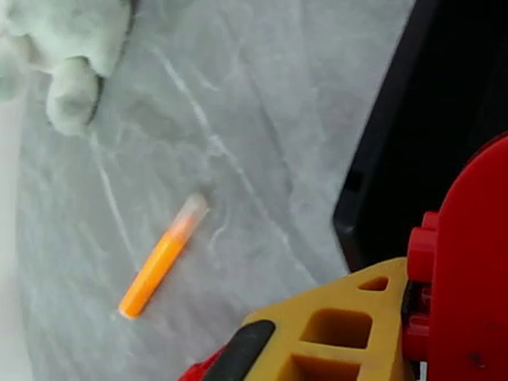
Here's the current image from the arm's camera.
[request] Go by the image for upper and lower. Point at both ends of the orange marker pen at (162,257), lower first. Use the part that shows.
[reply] (126,317) and (203,197)
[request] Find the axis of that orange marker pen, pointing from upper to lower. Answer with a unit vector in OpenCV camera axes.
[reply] x=-0.58, y=0.73, z=0.38
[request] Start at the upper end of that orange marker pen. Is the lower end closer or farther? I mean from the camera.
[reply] farther
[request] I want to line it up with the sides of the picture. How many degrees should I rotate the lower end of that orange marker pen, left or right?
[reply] turn it 33 degrees right
